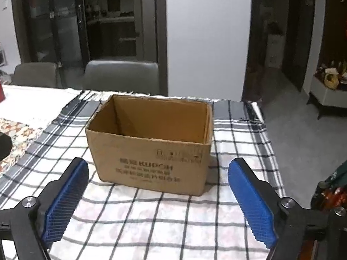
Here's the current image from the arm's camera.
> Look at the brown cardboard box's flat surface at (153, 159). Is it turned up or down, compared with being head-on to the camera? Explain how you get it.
Normal (right, down, forward): [-0.15, 0.61, -0.78]
Result: down
